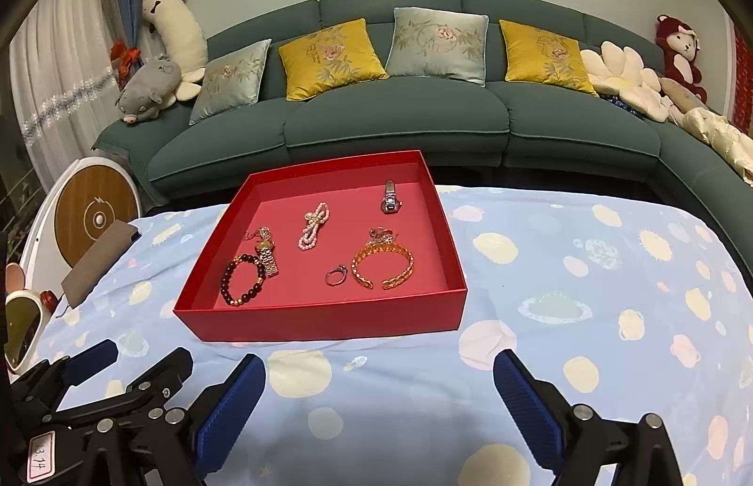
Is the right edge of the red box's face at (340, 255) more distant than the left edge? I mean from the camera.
nope
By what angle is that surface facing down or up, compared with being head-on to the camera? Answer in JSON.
{"direction": "up", "degrees": 47}
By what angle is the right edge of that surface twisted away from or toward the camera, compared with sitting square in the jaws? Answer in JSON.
{"direction": "toward", "degrees": 6}
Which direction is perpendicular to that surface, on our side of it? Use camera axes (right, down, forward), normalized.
(-0.11, -0.75, -0.65)
